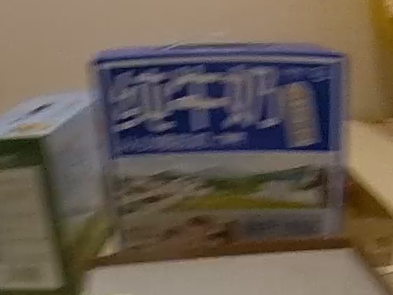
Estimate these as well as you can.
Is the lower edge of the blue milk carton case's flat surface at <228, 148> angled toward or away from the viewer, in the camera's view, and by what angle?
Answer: Away by 15 degrees
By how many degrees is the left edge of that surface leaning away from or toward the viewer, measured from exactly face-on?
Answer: Toward by 7 degrees
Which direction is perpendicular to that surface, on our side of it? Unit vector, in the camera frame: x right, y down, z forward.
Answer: (0.07, 0.25, -0.97)
